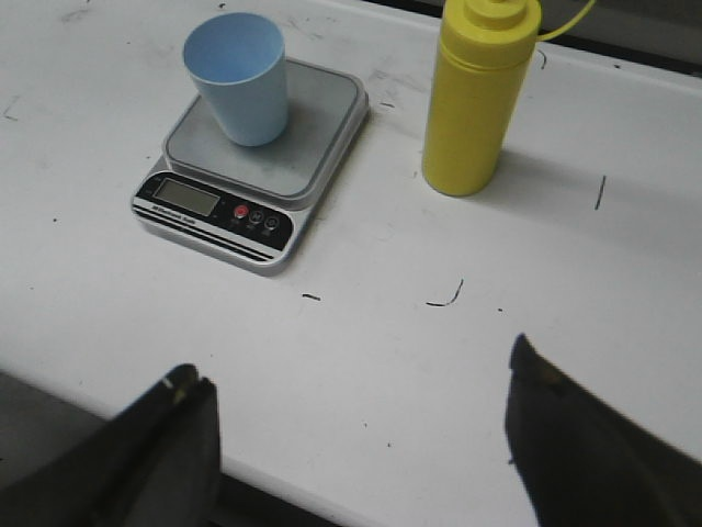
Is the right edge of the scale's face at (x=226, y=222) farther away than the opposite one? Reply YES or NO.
NO
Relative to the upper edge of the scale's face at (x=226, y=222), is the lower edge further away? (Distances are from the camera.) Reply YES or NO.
NO
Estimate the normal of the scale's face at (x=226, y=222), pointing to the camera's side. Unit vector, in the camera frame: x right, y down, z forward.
[-0.08, -0.36, -0.93]
